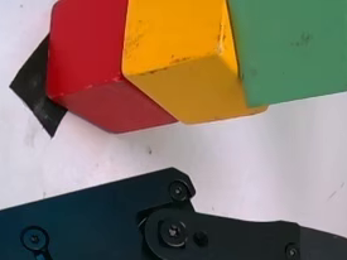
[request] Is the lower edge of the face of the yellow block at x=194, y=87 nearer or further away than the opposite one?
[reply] Further away.
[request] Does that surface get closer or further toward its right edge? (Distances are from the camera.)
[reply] Closer.
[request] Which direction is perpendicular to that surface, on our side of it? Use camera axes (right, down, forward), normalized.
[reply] x=-0.12, y=0.91, z=-0.40
